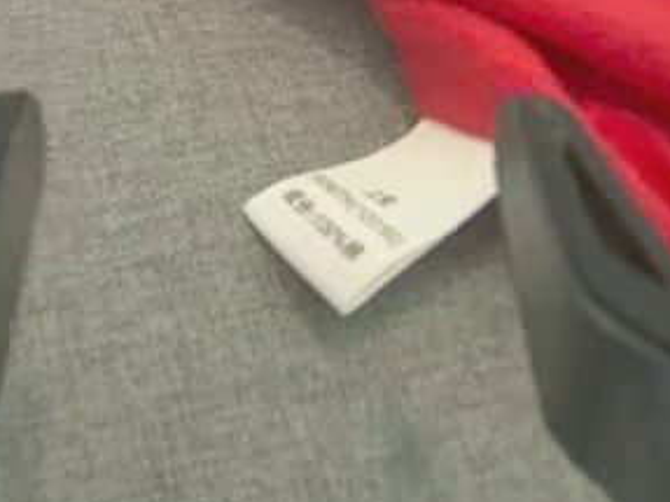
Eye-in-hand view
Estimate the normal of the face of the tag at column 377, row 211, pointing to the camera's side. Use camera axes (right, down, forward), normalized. [0.02, -0.71, -0.71]
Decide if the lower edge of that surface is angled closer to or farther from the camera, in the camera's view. Closer to the camera
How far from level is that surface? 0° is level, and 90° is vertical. 17 deg
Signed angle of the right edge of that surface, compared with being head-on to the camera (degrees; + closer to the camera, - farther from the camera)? -3
